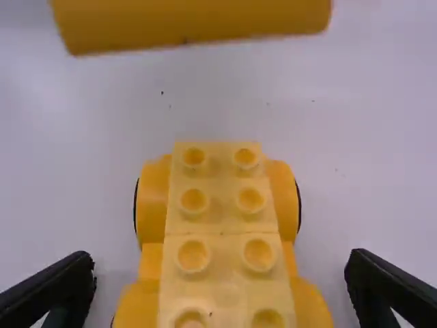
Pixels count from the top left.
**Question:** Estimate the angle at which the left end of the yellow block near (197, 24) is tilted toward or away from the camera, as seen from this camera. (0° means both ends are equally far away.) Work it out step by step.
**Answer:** Ends: left (59, 33); right (330, 16)
Axis, right to left (right, down, forward): x=-1.00, y=0.09, z=-0.04
Result: 0 deg

